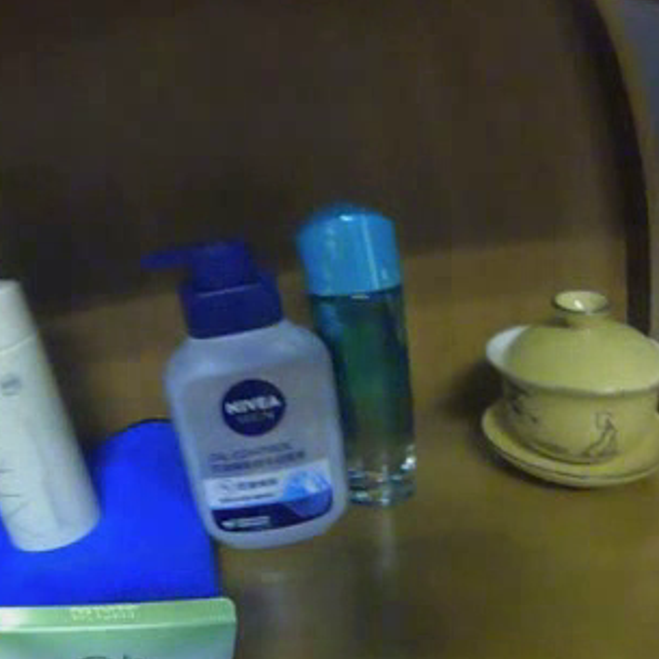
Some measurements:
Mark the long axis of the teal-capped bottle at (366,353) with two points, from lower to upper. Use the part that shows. (383,504) and (337,203)
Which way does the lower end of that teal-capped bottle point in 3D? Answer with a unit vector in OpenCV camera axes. (0.13, 0.93, 0.35)
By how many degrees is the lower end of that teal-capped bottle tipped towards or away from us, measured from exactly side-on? Away by 24°.
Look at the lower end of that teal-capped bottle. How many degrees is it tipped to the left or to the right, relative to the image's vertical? Right by 9°.
